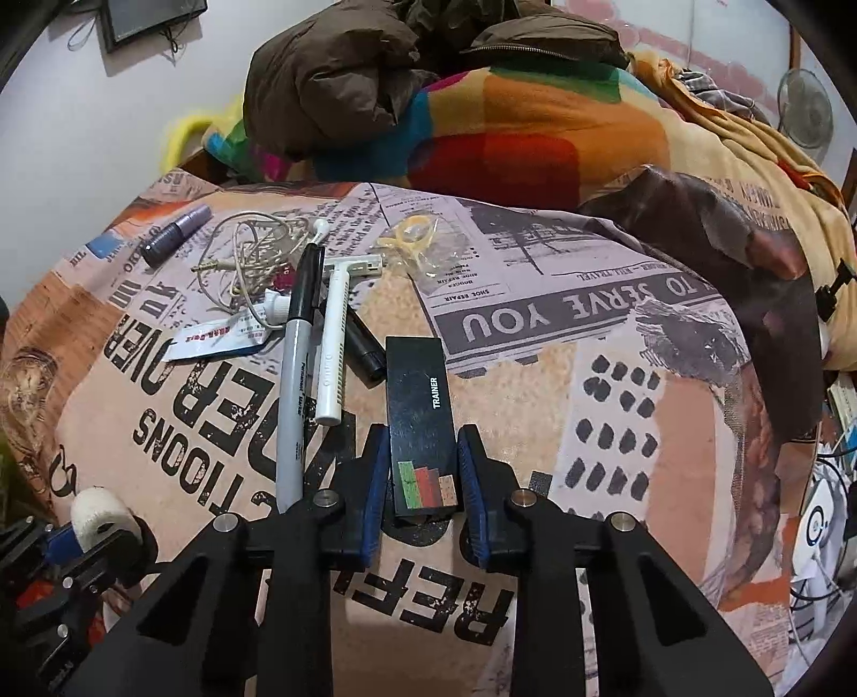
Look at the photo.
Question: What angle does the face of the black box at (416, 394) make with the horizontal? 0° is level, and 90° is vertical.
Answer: 11 deg.

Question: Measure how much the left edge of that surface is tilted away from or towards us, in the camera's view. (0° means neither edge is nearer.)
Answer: 6 deg towards us.

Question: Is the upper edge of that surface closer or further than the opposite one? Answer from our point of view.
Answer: Further.

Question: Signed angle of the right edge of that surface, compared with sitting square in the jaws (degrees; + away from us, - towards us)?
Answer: 5

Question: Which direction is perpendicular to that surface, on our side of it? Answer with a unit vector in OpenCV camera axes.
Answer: x=0.11, y=-0.61, z=-0.78

